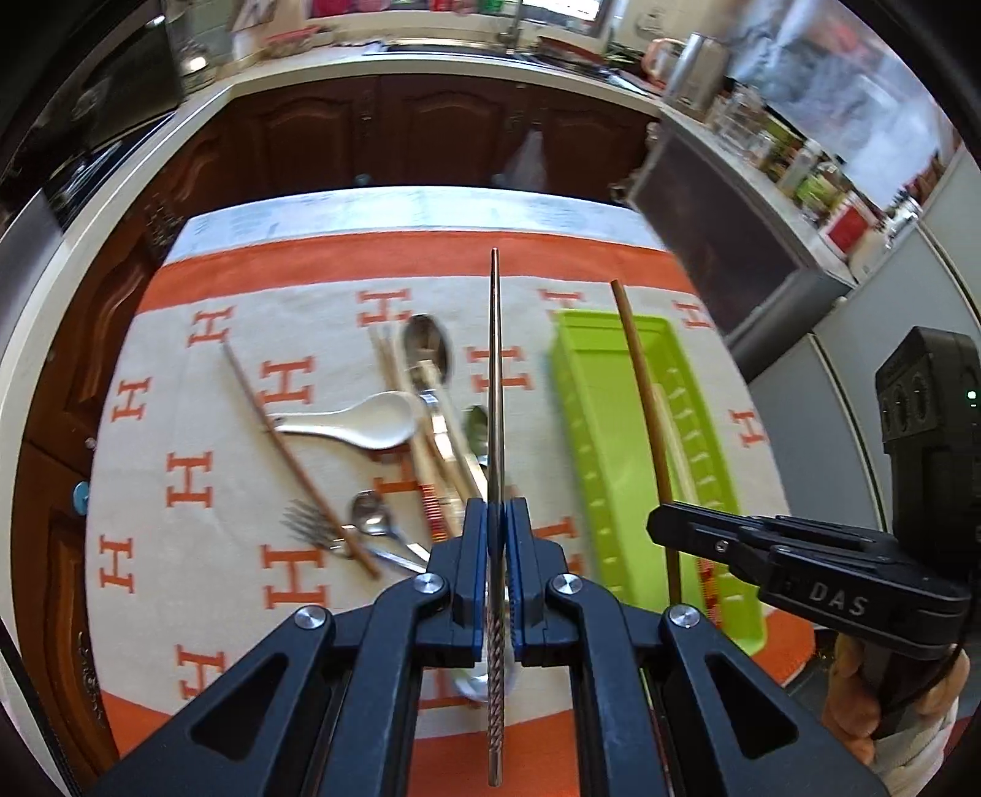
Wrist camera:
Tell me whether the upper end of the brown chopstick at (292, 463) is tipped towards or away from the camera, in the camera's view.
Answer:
Away from the camera
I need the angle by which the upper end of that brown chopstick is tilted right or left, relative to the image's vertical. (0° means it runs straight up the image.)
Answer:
Left by 34 deg
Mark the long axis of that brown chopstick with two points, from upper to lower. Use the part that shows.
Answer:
(221, 340) and (379, 576)
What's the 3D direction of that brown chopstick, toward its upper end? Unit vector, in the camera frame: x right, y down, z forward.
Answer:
(-0.70, -0.66, 0.27)
